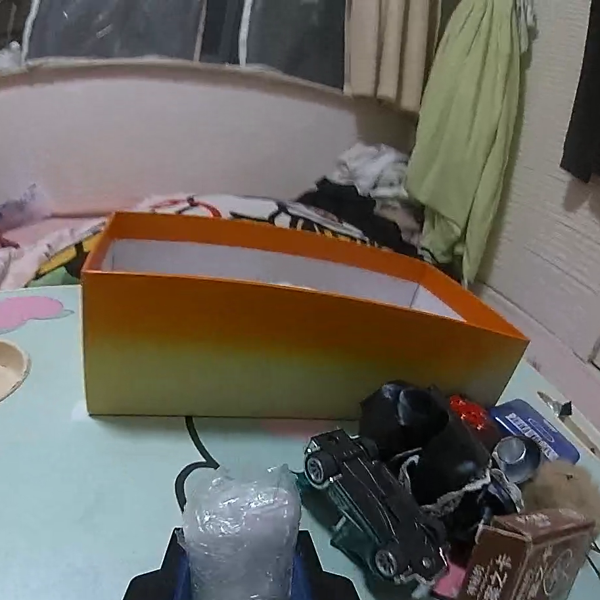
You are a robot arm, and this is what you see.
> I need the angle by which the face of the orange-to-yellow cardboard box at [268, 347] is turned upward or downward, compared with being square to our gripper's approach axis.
30° downward
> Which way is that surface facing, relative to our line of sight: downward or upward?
downward
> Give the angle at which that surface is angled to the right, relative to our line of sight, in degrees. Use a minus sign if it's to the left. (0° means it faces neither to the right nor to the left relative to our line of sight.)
16
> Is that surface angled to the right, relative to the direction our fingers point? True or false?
true
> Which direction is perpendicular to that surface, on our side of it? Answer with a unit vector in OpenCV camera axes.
x=0.29, y=0.44, z=-0.85
